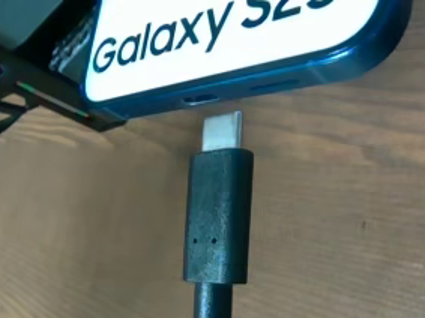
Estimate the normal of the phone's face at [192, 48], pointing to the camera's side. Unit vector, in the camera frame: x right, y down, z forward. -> x=-0.57, y=-0.31, z=-0.76
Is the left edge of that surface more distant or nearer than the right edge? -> more distant
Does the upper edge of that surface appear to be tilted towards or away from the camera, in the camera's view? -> away
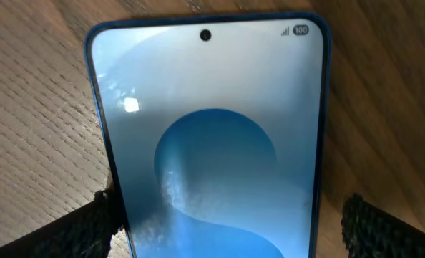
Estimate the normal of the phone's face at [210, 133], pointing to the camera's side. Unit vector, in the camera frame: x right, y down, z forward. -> x=-0.04, y=0.29, z=-0.96
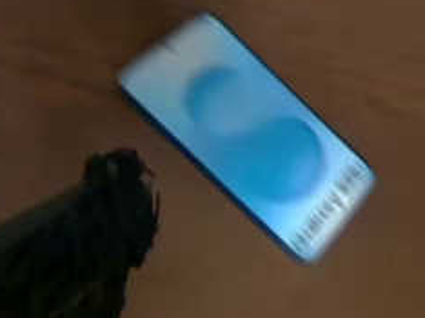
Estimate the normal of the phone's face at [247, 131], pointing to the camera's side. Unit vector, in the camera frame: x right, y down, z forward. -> x=0.21, y=-0.23, z=-0.95
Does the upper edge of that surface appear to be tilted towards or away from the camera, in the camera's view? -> away
